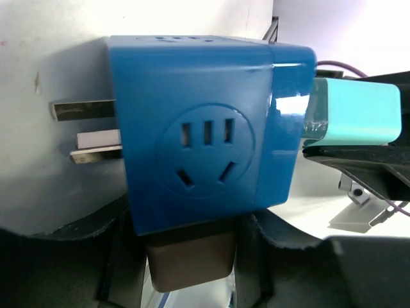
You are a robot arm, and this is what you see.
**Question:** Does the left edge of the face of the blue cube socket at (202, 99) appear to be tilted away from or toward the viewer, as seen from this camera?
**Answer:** toward the viewer

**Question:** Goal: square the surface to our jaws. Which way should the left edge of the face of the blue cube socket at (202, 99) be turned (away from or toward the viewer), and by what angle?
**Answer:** turn it 19 deg away from the viewer

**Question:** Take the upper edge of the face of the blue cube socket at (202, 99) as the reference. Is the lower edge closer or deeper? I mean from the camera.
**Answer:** deeper

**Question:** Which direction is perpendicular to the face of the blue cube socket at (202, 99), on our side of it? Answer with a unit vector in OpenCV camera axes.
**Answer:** (0.32, 0.42, -0.85)

